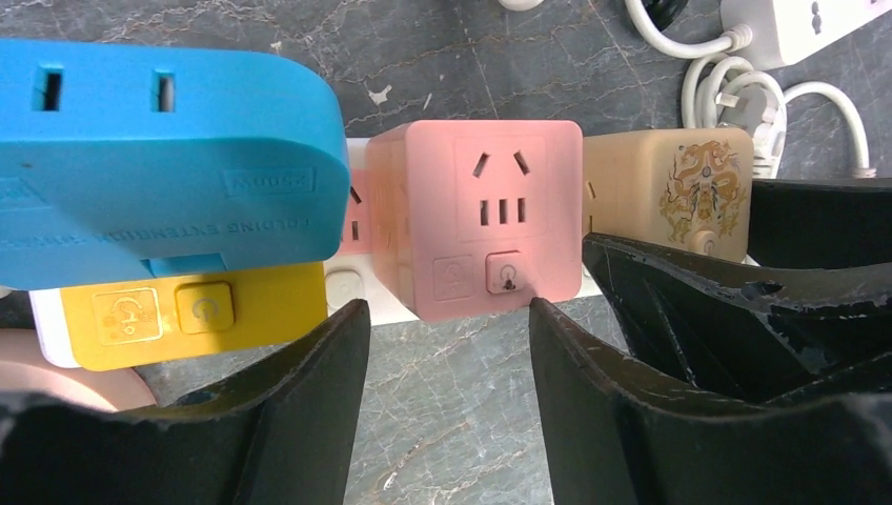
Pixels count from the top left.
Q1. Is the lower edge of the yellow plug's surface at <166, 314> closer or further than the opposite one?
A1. Further.

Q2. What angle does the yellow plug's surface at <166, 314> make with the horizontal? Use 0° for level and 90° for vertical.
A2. 3°.

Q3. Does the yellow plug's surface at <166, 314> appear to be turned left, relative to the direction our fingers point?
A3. No.

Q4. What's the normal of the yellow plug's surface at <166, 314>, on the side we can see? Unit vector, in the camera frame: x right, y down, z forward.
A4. [0.34, 0.24, -0.91]

